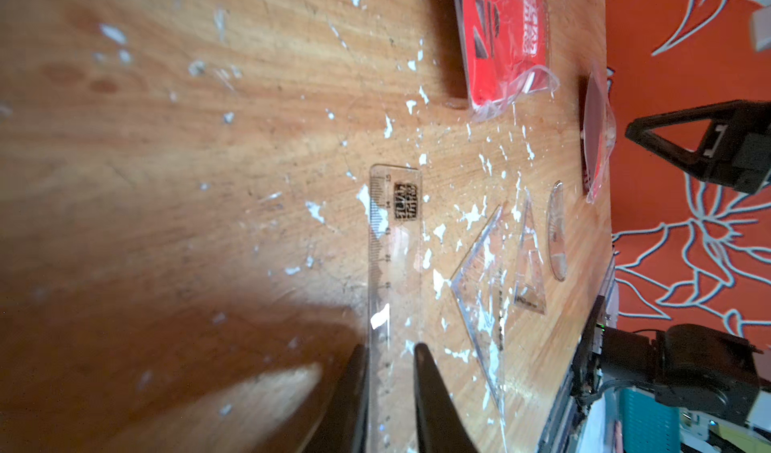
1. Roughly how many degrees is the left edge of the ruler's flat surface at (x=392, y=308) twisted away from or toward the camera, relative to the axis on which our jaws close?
44 degrees toward.
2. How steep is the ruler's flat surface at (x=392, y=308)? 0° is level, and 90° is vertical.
0 degrees.
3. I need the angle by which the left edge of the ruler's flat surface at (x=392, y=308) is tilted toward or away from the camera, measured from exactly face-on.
47 degrees toward.
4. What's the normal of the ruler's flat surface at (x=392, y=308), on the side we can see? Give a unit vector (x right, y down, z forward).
[0.69, 0.06, -0.73]
